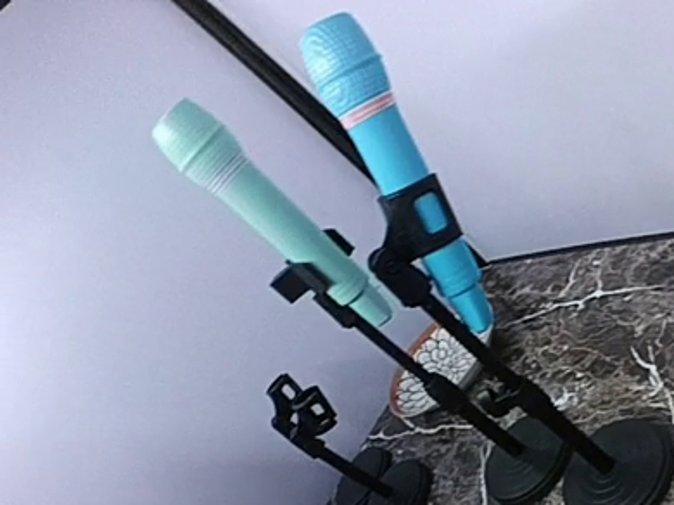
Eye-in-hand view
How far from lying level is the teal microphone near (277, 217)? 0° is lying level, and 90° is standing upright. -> 86 degrees
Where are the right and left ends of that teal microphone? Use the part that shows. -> (388, 319) and (165, 113)
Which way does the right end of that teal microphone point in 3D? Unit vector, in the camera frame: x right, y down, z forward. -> (0.71, 0.66, 0.24)
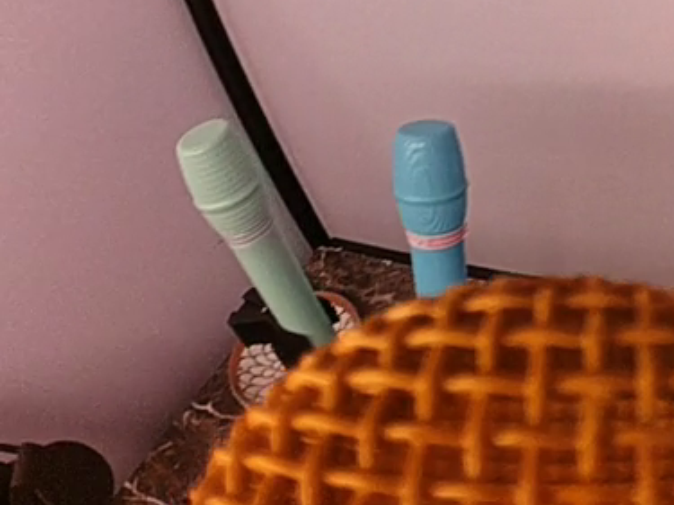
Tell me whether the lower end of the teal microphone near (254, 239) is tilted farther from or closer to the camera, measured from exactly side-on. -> Farther
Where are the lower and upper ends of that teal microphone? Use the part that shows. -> (319, 348) and (197, 126)
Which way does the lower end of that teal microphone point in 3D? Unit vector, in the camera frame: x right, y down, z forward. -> (0.33, 0.70, 0.63)
